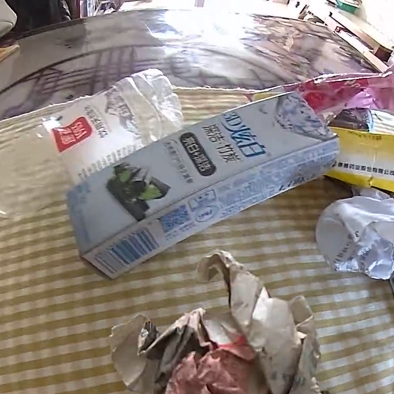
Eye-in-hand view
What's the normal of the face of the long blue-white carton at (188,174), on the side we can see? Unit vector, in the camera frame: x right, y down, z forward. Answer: [-0.16, -0.55, -0.82]
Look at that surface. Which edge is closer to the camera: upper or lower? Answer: lower
